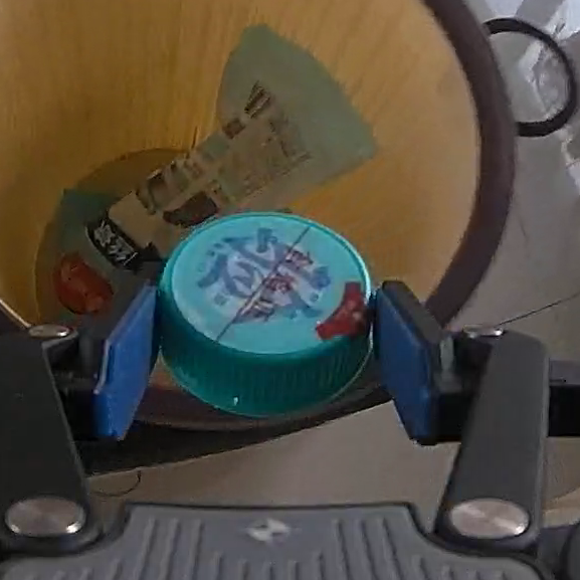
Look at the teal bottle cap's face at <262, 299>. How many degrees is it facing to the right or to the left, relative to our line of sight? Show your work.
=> Normal (right, down, forward): [0.08, -0.63, -0.77]
Result: to the right by 4°
